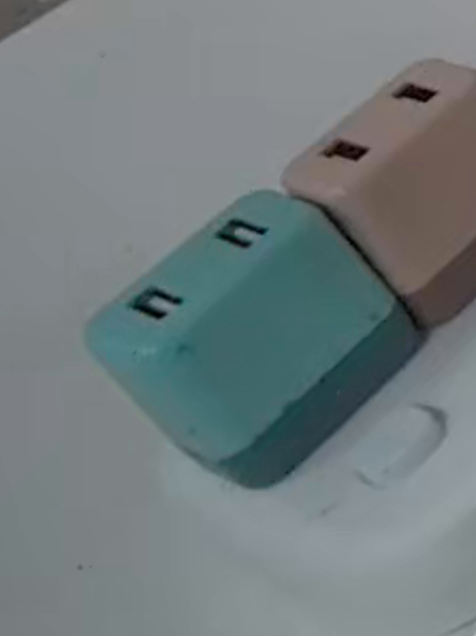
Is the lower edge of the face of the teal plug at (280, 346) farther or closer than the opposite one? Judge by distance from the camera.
farther
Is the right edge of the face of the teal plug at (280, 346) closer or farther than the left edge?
farther
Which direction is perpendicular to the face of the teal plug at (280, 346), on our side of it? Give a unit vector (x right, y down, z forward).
x=0.47, y=0.20, z=-0.86
